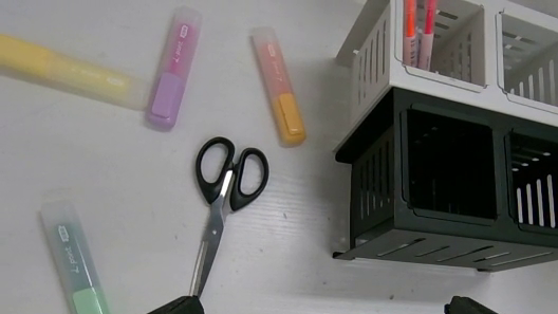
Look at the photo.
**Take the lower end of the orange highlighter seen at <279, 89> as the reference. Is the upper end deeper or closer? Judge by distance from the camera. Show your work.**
Ends: upper <260, 27>; lower <296, 145>
Axis, lower to upper (right, down, forward): x=-0.26, y=-0.89, z=0.36
Result: deeper

